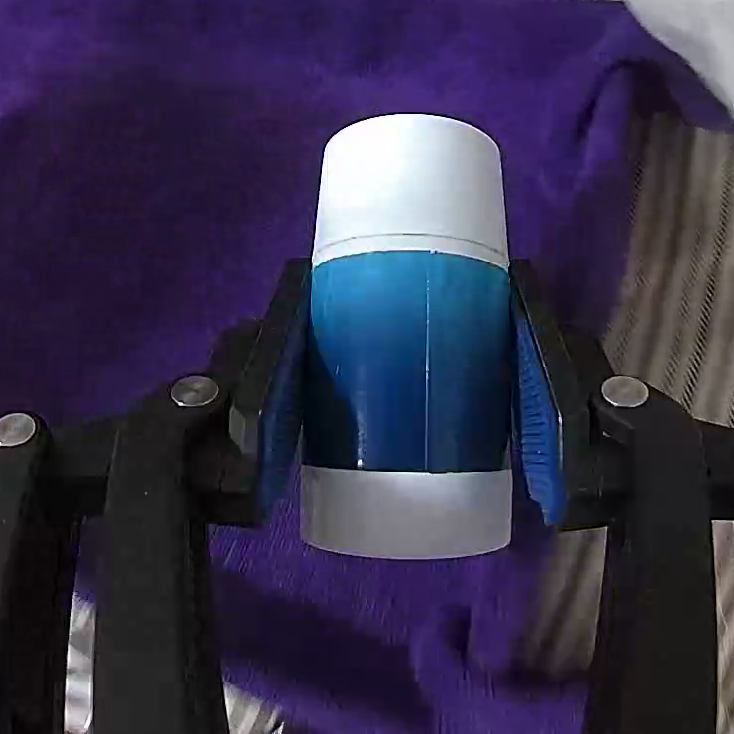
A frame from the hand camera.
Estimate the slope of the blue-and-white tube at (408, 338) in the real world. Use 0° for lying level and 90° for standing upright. 9 deg
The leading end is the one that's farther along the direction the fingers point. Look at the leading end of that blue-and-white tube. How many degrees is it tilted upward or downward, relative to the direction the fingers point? up by 50 deg
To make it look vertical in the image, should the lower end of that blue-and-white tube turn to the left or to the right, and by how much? 0 deg
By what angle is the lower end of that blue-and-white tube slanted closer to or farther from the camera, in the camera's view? closer by 5 deg
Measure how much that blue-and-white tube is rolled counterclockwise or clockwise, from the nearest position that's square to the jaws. 0 deg
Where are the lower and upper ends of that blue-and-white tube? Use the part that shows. (409, 558) and (407, 115)
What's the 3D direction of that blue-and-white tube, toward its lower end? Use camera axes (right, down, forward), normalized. x=-0.01, y=1.00, z=-0.03
